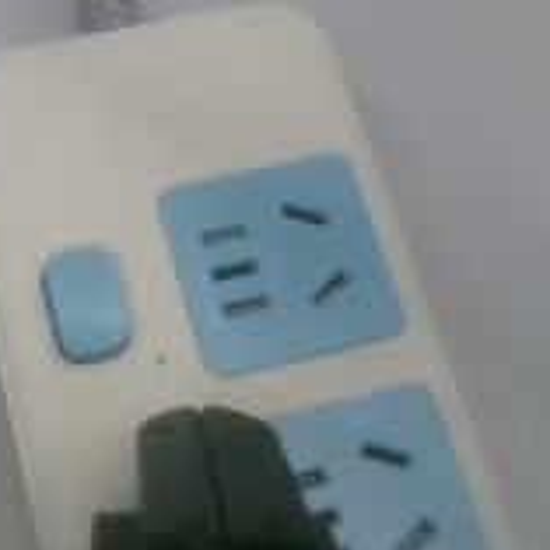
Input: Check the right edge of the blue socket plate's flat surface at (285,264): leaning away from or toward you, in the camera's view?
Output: away
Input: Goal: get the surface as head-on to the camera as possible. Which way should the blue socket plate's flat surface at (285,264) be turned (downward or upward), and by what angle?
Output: turn it 25° down
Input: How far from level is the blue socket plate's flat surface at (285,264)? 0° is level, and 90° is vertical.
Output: 1°
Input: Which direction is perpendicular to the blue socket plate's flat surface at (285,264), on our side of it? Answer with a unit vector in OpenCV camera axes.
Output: x=0.21, y=-0.40, z=-0.89
